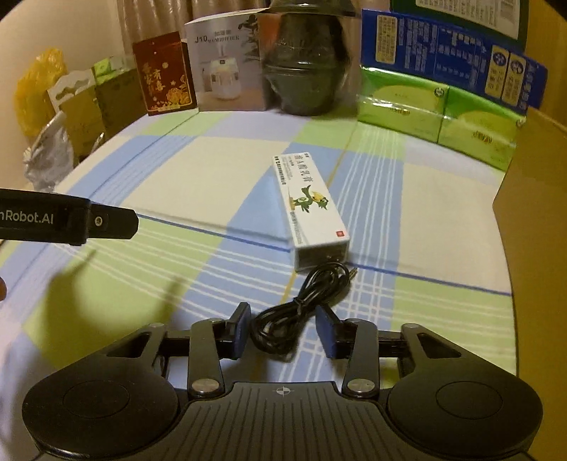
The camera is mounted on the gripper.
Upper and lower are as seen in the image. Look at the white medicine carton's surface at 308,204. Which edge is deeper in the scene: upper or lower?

upper

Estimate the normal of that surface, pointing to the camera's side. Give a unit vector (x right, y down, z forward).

(-0.05, -0.71, -0.71)

